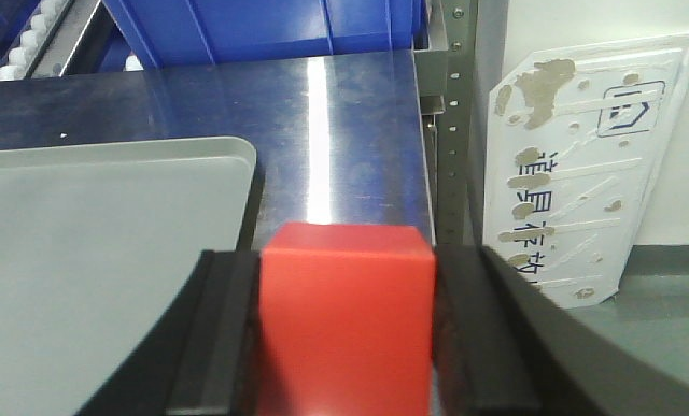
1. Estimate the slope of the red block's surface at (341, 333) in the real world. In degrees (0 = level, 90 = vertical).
55°
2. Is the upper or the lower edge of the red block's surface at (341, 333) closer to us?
the upper edge
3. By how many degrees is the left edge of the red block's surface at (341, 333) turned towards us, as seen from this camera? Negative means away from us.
1
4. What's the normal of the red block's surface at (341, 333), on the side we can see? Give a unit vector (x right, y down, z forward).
[0.03, 0.22, -0.98]
